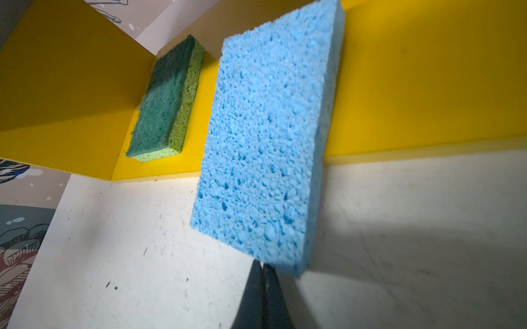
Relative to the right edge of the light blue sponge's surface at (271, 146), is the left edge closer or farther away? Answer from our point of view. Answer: farther away
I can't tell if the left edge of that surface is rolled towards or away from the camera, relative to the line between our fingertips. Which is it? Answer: away
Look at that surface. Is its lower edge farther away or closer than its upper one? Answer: closer
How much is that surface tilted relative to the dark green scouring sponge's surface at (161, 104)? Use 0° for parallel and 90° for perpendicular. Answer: 6°
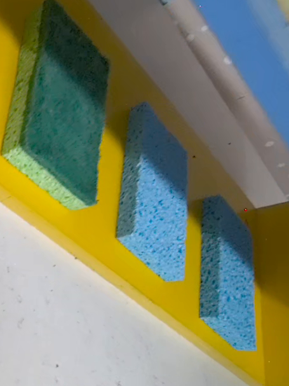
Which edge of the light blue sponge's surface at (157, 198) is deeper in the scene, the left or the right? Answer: right
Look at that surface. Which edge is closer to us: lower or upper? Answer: lower
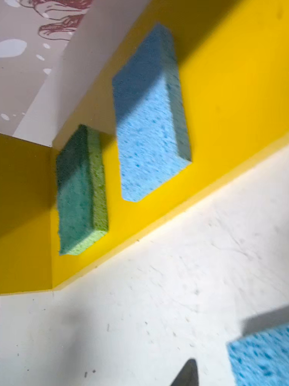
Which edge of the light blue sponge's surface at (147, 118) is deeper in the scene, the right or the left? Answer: left
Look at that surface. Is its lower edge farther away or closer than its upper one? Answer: closer
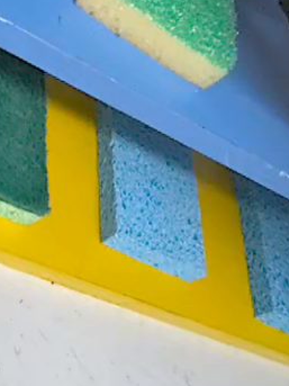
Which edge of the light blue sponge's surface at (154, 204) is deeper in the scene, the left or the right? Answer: right
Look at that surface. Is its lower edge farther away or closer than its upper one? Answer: closer
